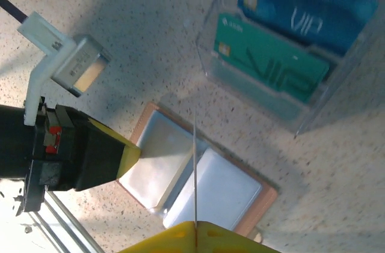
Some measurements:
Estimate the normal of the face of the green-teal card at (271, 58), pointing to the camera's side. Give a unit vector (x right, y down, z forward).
x=-0.66, y=0.54, z=-0.52
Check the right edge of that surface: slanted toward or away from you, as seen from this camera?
Toward.
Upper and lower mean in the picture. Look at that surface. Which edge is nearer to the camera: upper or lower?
Upper.
